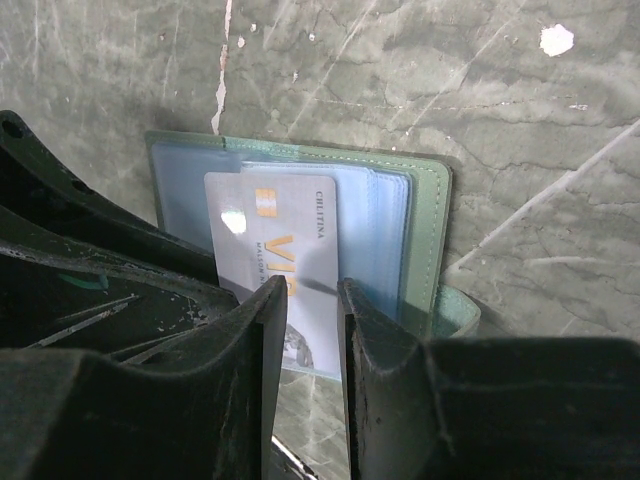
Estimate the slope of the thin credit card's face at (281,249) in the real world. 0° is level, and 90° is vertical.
8°
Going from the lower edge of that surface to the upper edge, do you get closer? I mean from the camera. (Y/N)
Y
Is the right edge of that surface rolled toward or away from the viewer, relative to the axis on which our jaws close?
Toward the viewer
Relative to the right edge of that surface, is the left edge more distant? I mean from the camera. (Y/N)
Y
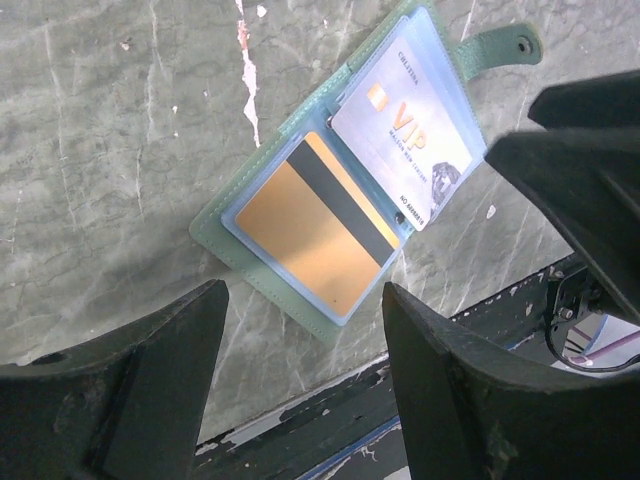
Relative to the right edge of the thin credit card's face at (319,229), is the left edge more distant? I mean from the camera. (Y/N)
N
